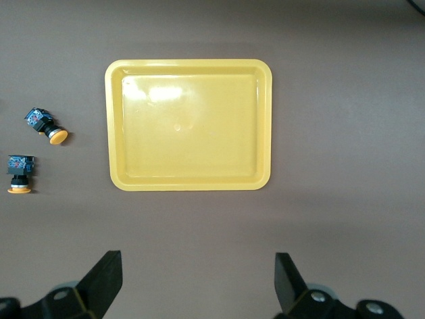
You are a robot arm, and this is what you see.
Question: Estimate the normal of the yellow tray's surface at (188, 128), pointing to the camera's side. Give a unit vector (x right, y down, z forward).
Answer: (-0.01, 0.12, -0.99)

